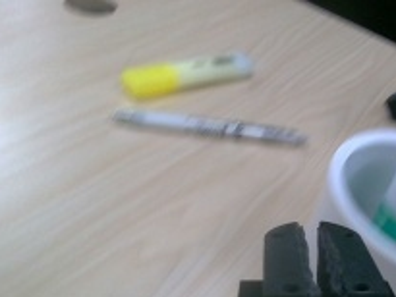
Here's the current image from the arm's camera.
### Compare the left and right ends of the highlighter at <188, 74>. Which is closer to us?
left

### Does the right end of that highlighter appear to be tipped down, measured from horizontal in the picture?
no

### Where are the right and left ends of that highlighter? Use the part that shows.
<252, 62> and <123, 87>

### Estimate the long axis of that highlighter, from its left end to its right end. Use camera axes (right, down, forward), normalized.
[0.84, -0.27, 0.48]

